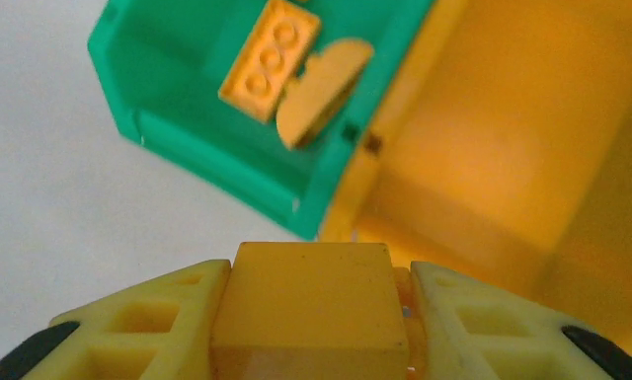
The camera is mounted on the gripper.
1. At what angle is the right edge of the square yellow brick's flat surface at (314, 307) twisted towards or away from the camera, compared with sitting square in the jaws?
0 degrees
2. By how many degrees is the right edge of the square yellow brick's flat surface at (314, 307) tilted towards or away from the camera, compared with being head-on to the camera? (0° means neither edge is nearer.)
1 degree away
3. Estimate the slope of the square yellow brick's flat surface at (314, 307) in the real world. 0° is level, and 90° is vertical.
64 degrees
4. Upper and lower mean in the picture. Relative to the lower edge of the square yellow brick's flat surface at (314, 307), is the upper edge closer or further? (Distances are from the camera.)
further
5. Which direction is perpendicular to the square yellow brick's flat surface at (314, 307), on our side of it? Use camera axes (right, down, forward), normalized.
[0.01, -0.85, -0.52]
